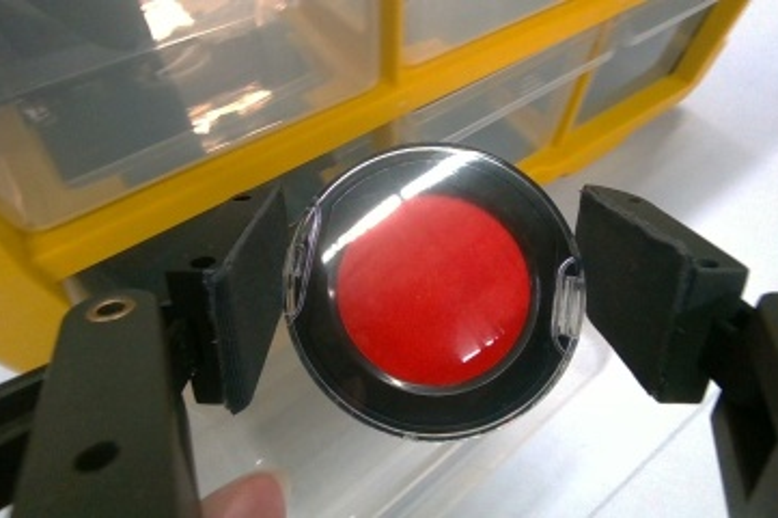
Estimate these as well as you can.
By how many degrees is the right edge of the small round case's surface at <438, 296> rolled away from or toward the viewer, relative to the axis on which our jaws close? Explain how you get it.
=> Normal (right, down, forward): x=-0.02, y=-0.20, z=-0.98
Line between the fingertips: x=1.00, y=0.00, z=-0.03
Result: 0°
